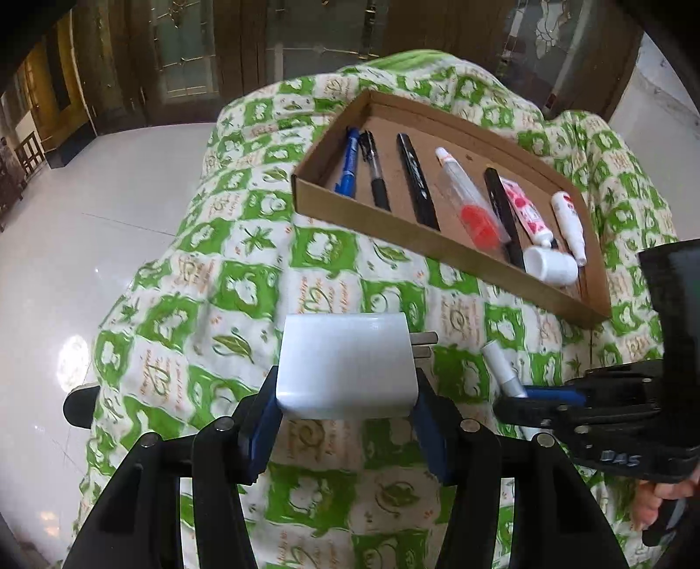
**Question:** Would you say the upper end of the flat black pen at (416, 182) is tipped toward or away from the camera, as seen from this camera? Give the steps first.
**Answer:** Ends: upper (400, 133); lower (429, 233)
Axis, lower to upper (right, down, forward): [-0.03, -0.90, 0.44]
Result: Away

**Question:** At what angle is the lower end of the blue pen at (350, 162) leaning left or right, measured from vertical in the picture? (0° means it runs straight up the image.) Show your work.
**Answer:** Ends: lower (345, 196); upper (354, 127)
Result: 7 degrees left

